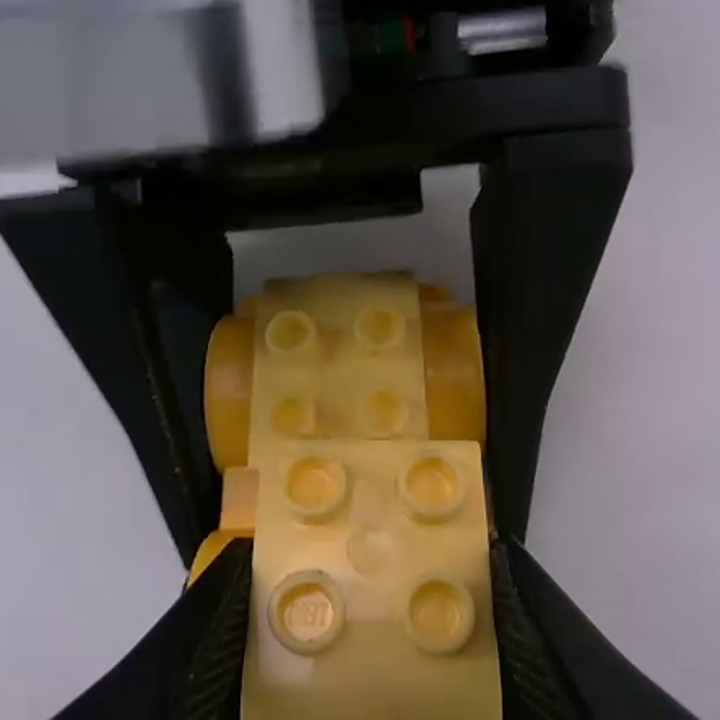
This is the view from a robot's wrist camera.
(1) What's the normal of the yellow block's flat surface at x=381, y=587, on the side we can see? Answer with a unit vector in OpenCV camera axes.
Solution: [-0.02, -0.41, -0.91]
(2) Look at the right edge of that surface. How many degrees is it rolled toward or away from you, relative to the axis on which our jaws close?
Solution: 0°
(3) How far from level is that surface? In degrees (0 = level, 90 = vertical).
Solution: 4°
